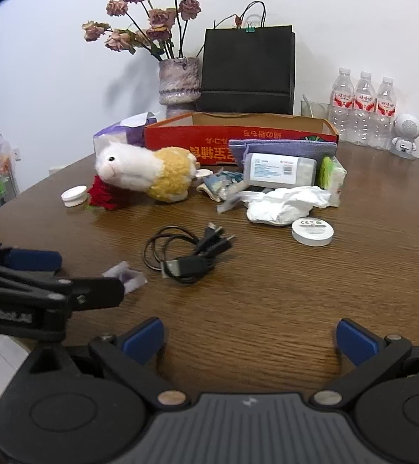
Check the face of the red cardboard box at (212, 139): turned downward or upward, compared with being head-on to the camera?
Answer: down
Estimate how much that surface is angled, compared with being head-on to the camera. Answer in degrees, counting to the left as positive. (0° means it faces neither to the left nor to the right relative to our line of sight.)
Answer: 18
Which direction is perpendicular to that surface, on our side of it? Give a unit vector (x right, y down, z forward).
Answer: [-0.29, 0.55, -0.78]
